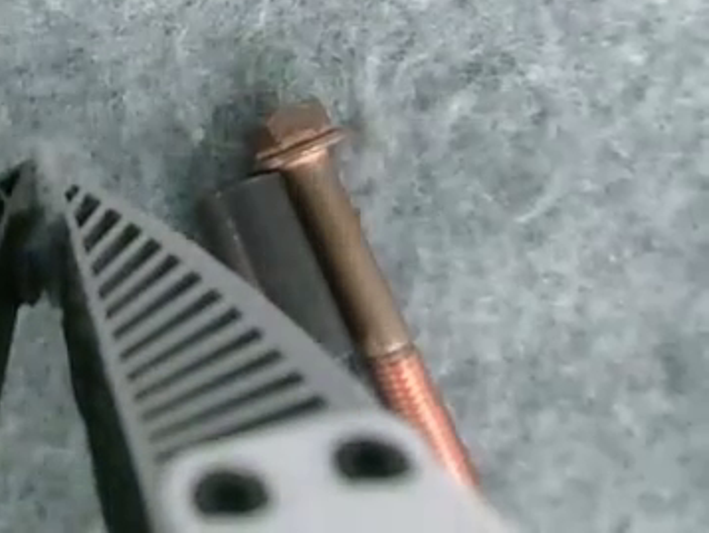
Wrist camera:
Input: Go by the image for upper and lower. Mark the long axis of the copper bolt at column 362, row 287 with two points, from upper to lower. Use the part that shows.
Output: column 279, row 110 and column 458, row 491
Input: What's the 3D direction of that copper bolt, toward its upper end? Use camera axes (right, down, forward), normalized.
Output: x=-0.39, y=-0.91, z=-0.16
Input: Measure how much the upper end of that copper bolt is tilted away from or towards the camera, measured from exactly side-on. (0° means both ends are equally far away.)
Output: 11 deg towards
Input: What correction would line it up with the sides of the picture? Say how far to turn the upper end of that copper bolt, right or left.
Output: turn it 25 deg right
